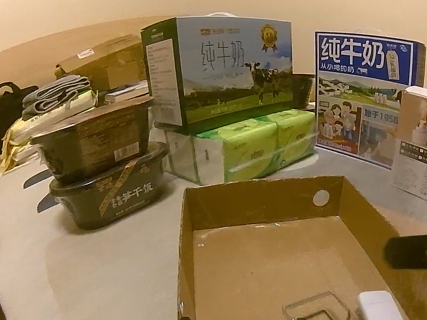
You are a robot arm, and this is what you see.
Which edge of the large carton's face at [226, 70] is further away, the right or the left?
right
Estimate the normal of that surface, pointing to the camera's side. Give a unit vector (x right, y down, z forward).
[0.61, 0.21, -0.76]
